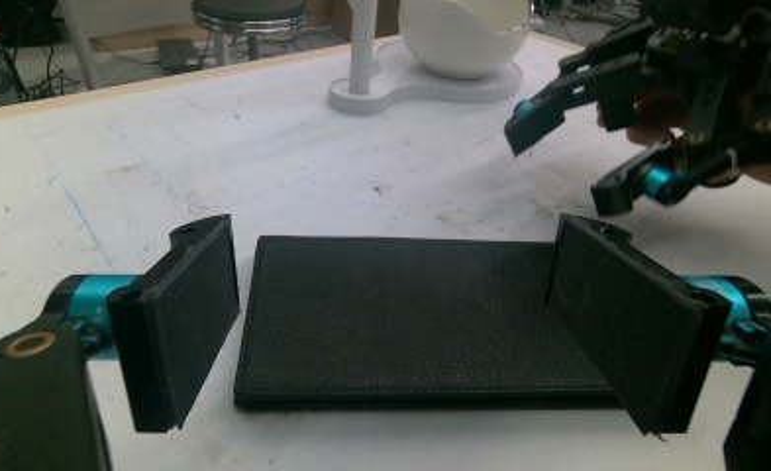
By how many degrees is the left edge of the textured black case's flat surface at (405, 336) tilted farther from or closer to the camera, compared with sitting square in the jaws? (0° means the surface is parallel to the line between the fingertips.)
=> 4 degrees closer
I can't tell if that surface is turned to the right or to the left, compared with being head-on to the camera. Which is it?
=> right
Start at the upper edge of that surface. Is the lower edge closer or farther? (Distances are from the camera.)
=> closer
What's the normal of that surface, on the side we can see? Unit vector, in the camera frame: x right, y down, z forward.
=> [0.12, -0.75, -0.65]
